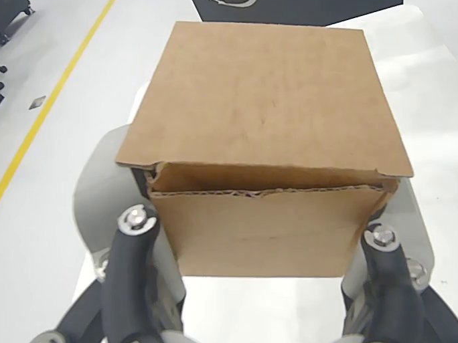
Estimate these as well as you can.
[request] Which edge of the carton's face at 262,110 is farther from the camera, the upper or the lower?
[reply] upper
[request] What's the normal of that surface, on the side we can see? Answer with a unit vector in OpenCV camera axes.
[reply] [-0.06, -0.57, -0.82]
